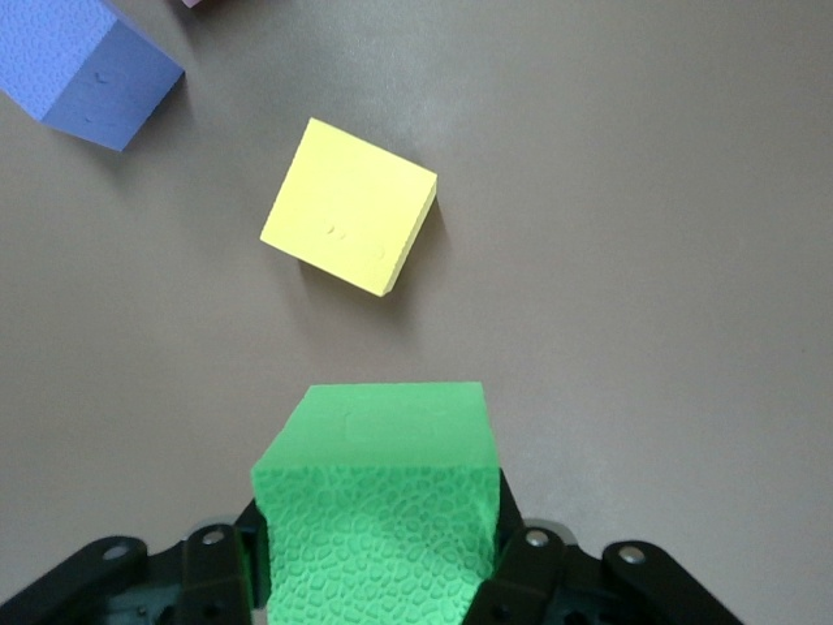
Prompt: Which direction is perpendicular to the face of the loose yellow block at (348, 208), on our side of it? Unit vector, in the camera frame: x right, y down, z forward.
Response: [-0.03, 0.10, -0.99]

